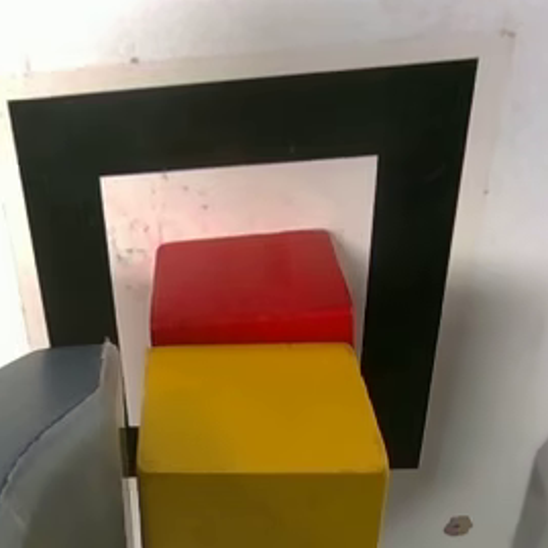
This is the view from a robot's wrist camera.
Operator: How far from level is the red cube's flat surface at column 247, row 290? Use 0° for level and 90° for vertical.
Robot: 88°
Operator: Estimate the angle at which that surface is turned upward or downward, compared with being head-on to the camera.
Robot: 61° upward
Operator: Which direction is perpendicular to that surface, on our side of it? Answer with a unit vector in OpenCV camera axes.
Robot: (-0.04, -0.88, -0.47)
